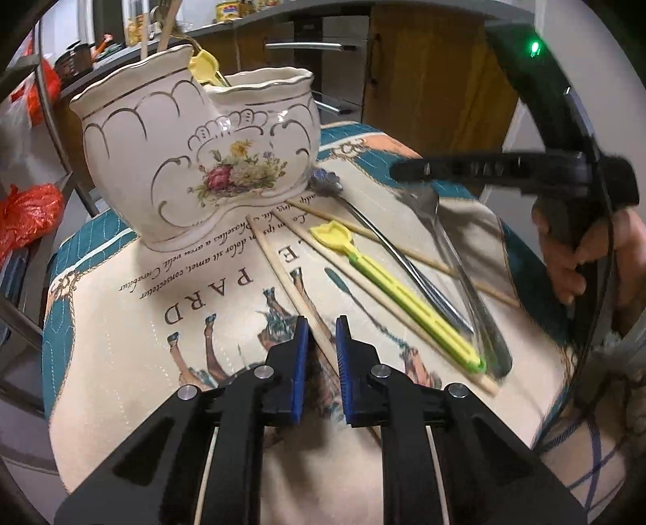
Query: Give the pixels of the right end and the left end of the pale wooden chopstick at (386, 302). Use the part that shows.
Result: (494, 396) and (273, 209)
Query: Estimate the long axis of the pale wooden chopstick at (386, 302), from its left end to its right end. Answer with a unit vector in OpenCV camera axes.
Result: (0.68, 0.59, -0.44)
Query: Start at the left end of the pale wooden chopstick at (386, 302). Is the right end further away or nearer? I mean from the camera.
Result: nearer
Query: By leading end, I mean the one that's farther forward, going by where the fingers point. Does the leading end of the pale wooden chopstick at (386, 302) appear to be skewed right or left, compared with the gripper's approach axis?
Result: left
